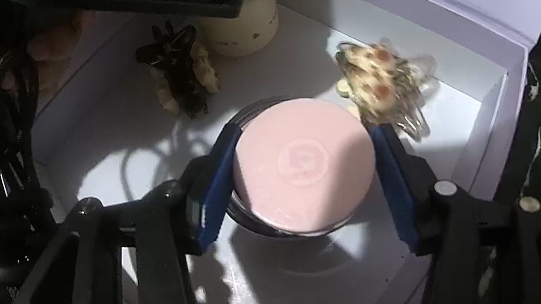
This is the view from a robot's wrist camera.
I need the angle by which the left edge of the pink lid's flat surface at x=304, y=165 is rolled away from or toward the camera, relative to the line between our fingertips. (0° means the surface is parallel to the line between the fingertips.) 2° away
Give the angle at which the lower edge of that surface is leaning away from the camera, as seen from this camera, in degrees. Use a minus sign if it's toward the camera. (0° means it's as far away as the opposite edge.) -22
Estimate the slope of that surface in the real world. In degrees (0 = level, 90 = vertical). 7°
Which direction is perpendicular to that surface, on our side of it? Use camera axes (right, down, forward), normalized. [-0.14, -0.41, -0.90]
